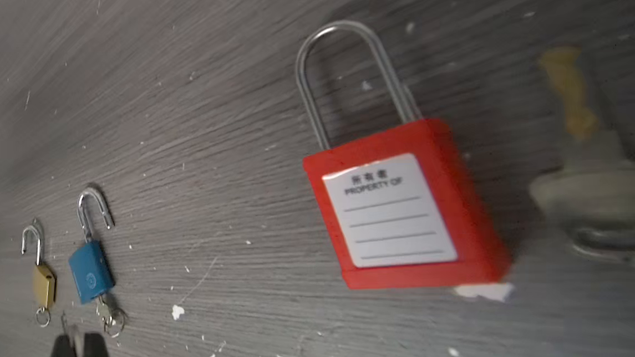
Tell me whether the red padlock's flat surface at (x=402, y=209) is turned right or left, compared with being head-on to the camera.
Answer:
Left.
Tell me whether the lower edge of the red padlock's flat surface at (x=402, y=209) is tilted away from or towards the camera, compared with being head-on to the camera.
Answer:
Away from the camera.
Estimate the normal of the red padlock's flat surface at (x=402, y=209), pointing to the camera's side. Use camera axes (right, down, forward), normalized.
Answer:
(-0.43, 0.10, -0.90)
